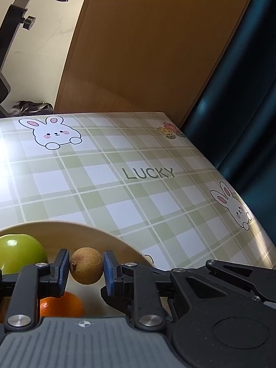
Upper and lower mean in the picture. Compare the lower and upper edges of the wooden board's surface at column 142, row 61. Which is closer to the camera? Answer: Upper.
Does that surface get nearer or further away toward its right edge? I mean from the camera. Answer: Further away.
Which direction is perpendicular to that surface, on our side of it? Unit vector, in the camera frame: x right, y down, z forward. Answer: (0.08, 0.72, -0.69)
